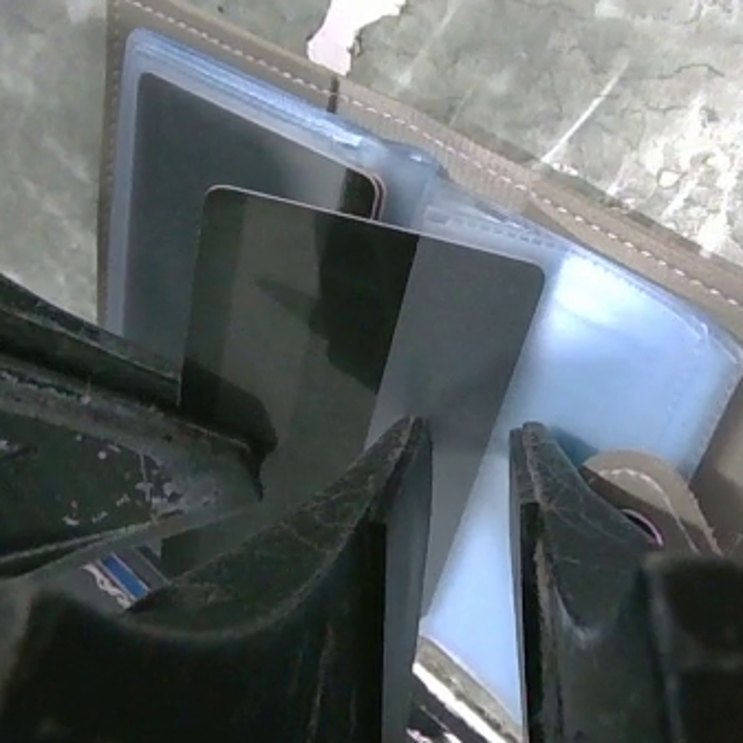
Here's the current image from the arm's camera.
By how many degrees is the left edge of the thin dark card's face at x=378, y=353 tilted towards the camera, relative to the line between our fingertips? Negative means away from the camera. -4
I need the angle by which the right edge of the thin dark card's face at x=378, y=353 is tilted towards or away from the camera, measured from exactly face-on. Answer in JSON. {"direction": "towards", "degrees": 13}
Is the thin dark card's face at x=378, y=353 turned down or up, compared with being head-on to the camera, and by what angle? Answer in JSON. {"direction": "down", "degrees": 27}
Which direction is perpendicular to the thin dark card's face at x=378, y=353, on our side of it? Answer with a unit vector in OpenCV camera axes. [-0.21, 0.46, -0.86]
